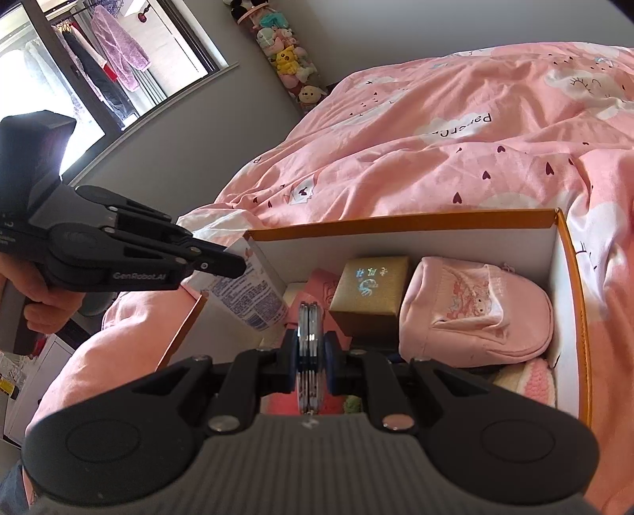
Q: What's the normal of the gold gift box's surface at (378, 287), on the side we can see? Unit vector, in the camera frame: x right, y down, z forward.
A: (-0.44, -0.63, -0.64)
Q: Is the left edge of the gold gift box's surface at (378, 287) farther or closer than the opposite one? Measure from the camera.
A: Farther.
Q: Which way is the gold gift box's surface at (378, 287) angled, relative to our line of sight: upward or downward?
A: Upward.
